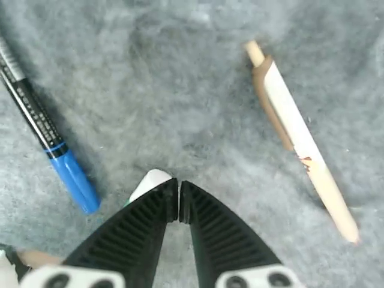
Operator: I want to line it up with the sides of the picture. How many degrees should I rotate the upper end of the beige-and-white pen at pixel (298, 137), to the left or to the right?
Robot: turn it 29° to the right
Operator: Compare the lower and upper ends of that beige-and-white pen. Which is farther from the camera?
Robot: the lower end
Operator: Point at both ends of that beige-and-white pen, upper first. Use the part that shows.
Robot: (246, 43) and (356, 242)
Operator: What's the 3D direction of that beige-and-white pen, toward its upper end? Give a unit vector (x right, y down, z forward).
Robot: [-0.57, -0.73, -0.39]
